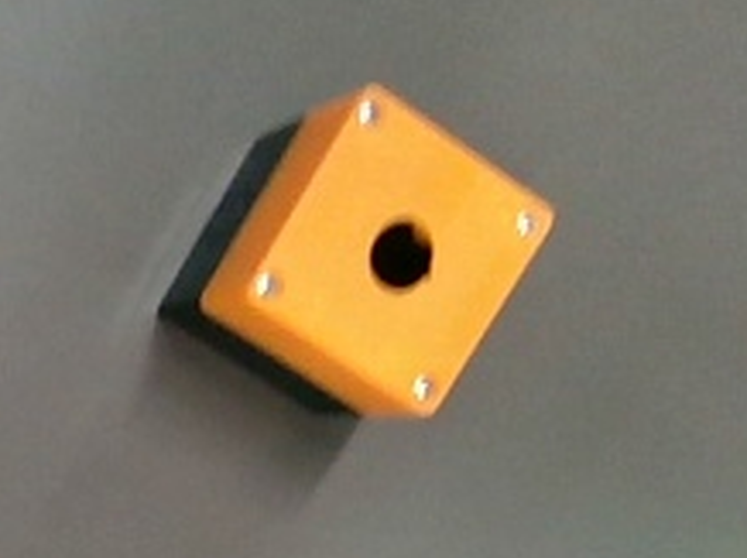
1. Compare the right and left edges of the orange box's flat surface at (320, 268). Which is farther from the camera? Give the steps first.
Normal (right, down, forward): (0.54, -0.07, -0.84)
Result: right
